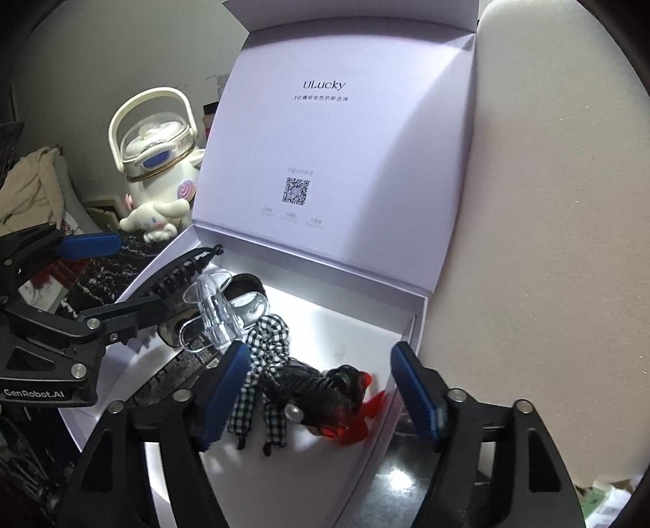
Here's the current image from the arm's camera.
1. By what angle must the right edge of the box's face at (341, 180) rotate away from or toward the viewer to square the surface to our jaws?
turn it away from the viewer by 22 degrees
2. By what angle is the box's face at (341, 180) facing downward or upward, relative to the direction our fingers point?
up by 3 degrees
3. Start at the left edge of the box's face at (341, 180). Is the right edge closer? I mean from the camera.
yep
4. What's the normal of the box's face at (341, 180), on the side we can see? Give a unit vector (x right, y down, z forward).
x=-0.35, y=0.13, z=-0.93
